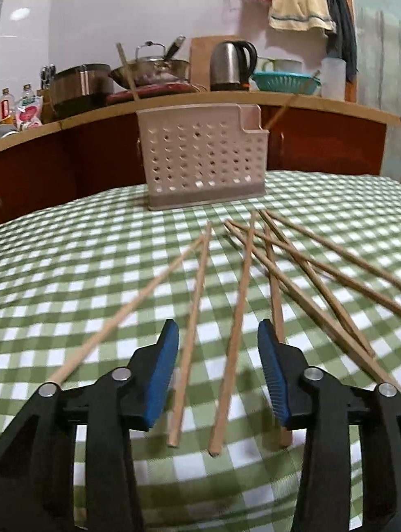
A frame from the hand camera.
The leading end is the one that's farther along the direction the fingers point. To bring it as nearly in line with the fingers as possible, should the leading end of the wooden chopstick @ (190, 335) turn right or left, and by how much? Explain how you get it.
Ends: upper (211, 222); lower (172, 446)
Axis, lower to upper (right, down, forward): x=0.12, y=-0.61, z=0.79
Fingers: x=0.06, y=-0.27, z=0.96
Result: turn it left by 4°

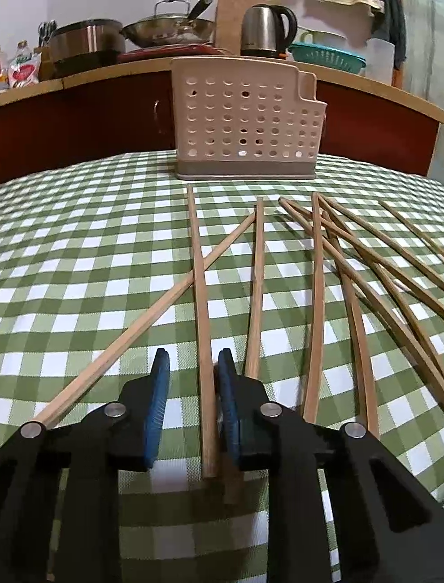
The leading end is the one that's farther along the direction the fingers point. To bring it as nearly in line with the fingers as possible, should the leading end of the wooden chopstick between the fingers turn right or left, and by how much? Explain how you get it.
Ends: upper (191, 184); lower (213, 477)
Axis, lower to upper (right, down, forward): x=-0.11, y=-0.70, z=0.71
Fingers: x=-0.11, y=-0.27, z=0.96
Result: turn it right by 2°

